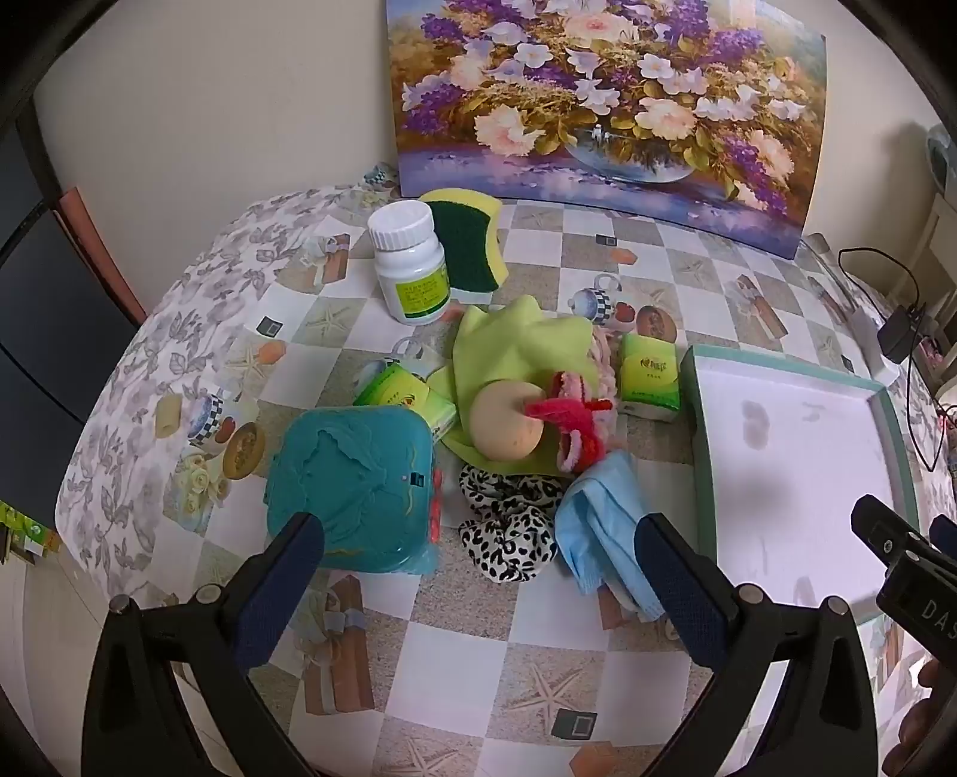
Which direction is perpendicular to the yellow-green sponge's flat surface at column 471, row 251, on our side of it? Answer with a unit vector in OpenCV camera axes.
x=-0.26, y=0.83, z=-0.49
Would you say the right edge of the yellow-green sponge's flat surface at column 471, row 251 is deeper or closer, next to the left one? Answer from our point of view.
closer
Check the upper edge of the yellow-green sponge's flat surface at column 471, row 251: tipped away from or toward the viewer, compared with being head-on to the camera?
toward
